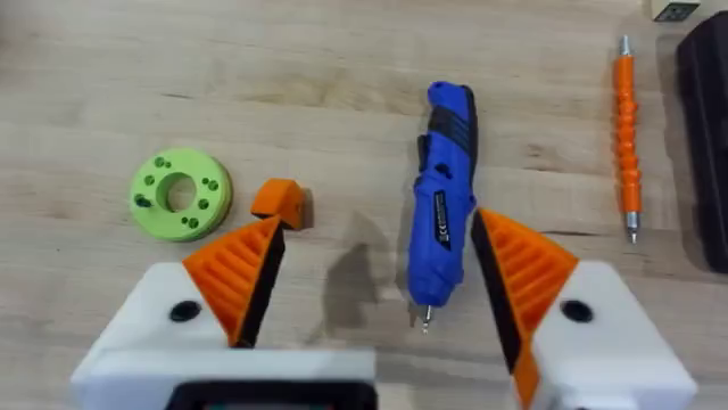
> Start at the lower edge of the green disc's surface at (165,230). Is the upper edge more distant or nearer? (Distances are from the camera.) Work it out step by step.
Normal (right, down, forward): [-0.04, -0.20, -0.98]
Result: More distant.
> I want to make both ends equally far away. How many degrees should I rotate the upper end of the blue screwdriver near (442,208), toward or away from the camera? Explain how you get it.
Ends: upper (458,83); lower (425,333)
Axis, lower to upper (right, down, forward): [0.17, -0.96, 0.24]
Result: Turn it 16° toward the camera.
